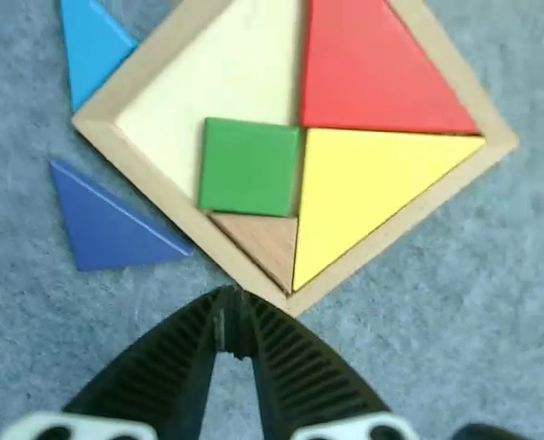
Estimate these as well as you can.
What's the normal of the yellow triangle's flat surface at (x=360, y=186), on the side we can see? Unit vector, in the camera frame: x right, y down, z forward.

x=0.07, y=0.32, z=-0.94

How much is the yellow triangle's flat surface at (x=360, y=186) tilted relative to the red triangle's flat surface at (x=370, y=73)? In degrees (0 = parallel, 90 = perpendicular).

2°

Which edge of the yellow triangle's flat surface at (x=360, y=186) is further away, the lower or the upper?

the lower edge

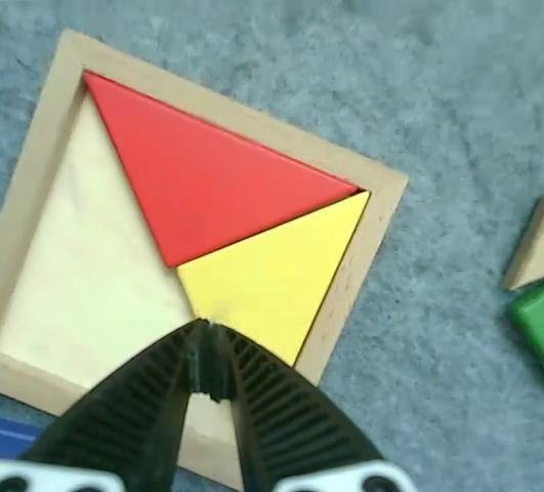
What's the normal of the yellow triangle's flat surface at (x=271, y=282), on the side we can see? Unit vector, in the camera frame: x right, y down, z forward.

x=0.07, y=0.09, z=-0.99

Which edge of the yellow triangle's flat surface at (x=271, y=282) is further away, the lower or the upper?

the lower edge

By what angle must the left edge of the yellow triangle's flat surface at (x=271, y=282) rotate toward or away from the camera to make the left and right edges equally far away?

turn it 4° away from the camera

